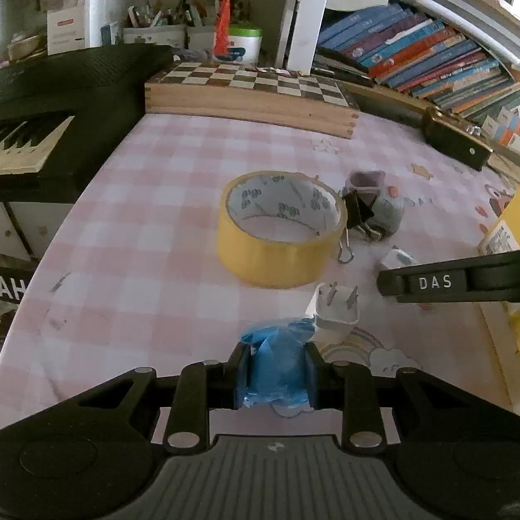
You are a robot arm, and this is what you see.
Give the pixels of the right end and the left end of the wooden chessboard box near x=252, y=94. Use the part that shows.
x=358, y=117 and x=145, y=84

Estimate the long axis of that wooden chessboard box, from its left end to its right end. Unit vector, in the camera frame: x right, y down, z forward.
[0.98, 0.18, 0.04]

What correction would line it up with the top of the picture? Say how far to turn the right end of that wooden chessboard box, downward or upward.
Turn it up by 9°.

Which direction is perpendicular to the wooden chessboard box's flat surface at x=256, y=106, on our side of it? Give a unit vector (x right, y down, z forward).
[-0.03, 0.68, -0.73]

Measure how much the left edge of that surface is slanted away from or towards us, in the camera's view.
Away by 3°.

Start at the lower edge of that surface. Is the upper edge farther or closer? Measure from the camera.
Closer.

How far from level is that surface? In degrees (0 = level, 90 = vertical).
84°.

